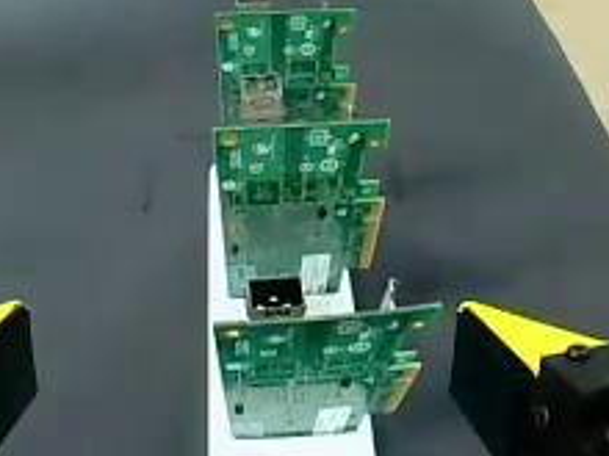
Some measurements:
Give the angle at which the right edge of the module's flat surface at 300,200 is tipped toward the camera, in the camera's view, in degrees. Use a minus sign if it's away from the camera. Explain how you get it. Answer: Normal (right, down, forward): [0.02, 0.77, -0.64]
Result: -1
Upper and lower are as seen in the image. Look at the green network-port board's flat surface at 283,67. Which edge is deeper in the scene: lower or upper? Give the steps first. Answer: Normal (right, down, forward): [0.08, 0.79, -0.60]
Result: Lower
